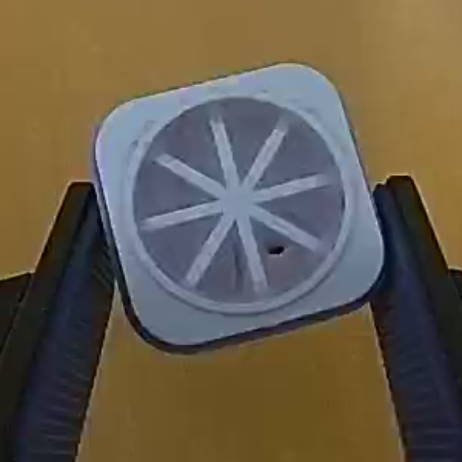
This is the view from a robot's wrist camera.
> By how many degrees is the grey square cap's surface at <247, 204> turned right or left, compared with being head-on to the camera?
left by 1 degree
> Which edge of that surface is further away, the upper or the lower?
the upper edge
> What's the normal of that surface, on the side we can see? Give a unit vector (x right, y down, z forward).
[-0.03, -0.16, -0.99]
